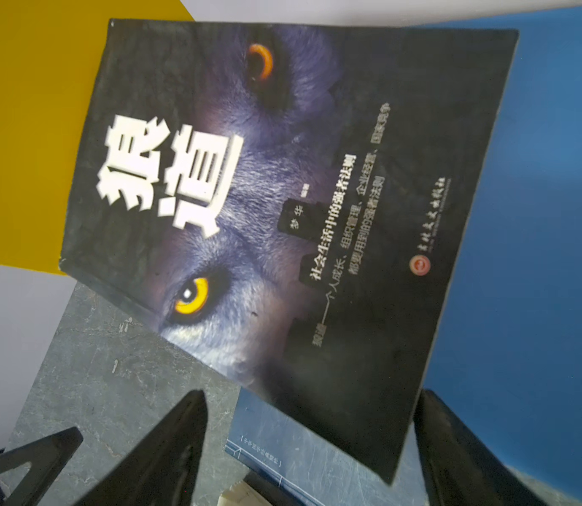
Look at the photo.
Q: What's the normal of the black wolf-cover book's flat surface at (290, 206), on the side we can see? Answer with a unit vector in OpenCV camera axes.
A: (-0.43, -0.09, -0.90)
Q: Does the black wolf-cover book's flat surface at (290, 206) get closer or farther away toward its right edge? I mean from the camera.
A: closer
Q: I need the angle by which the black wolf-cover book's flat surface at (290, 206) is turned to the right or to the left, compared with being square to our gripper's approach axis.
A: 26° left
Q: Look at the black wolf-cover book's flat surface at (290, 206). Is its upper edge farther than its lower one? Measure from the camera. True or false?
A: true
